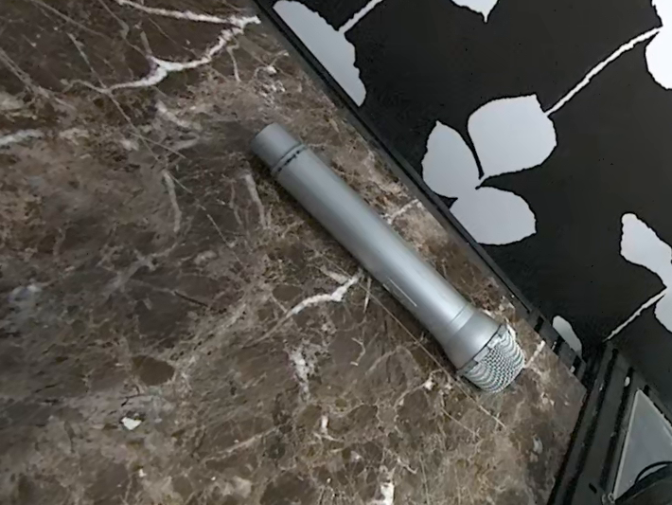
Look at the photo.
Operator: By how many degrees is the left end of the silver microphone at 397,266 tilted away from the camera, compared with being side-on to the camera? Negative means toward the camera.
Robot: 5
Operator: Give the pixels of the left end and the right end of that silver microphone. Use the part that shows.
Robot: 260,131 and 513,380
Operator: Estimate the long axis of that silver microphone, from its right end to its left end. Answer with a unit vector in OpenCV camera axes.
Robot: x=-0.69, y=-0.71, z=0.15
